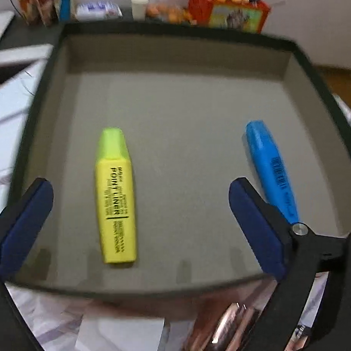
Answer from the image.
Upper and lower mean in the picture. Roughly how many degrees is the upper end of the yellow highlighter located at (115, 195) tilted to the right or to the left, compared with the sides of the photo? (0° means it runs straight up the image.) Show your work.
Ends: upper (111, 127); lower (120, 263)
Result: to the left by 3 degrees

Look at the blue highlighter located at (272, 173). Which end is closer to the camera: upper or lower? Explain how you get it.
Ends: lower (291, 225); upper (250, 122)
Axis, upper to lower (right, down, forward): (0.26, 0.92, -0.30)
Result: the lower end

